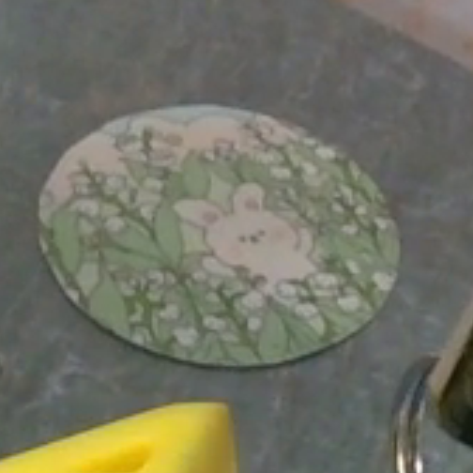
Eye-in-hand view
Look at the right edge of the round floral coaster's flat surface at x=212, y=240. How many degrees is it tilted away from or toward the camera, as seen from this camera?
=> 12 degrees away
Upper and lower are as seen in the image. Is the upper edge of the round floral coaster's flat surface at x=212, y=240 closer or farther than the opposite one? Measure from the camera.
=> farther
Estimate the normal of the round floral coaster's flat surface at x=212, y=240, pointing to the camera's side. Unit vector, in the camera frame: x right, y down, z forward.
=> x=0.16, y=-0.70, z=-0.70
